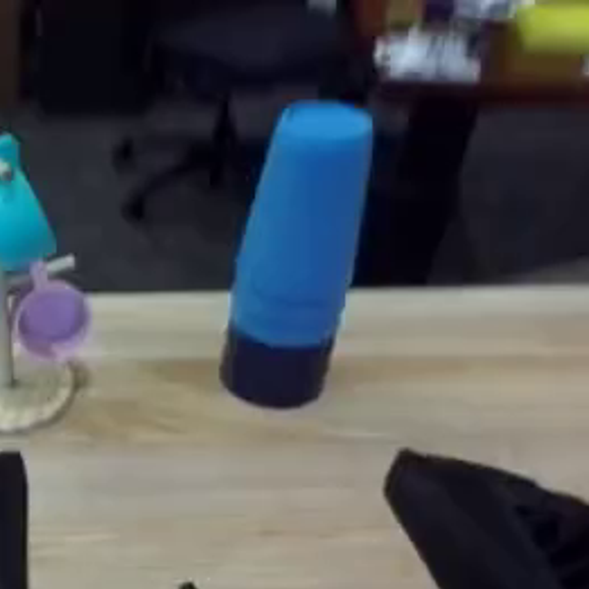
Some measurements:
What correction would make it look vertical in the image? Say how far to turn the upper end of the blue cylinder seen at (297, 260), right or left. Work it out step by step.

Ends: upper (330, 102); lower (266, 405)
Result: turn it 12° left

